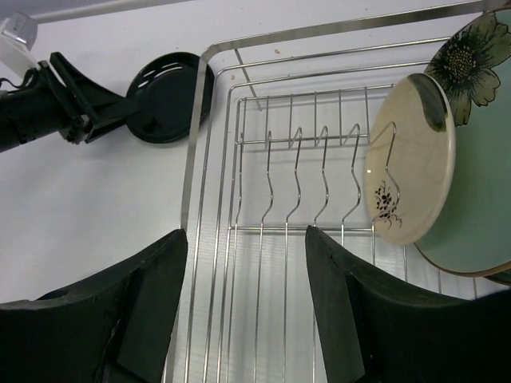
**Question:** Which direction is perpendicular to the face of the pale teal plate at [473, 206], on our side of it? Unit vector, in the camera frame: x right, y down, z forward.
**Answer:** x=-0.96, y=-0.27, z=-0.08

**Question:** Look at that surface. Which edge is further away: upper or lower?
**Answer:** the upper edge

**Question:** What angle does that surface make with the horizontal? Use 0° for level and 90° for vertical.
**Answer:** 66°

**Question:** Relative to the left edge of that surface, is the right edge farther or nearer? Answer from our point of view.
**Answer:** nearer

